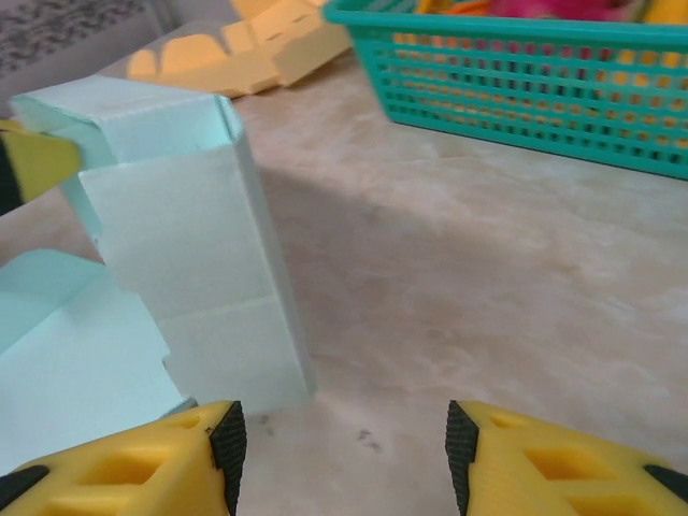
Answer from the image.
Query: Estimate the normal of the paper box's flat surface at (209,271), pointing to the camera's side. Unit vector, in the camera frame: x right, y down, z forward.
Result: [0.13, 0.48, -0.87]
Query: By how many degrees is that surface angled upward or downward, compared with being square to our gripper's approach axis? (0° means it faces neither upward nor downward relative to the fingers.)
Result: 4 deg down
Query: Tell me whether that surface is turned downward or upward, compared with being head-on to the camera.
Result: down
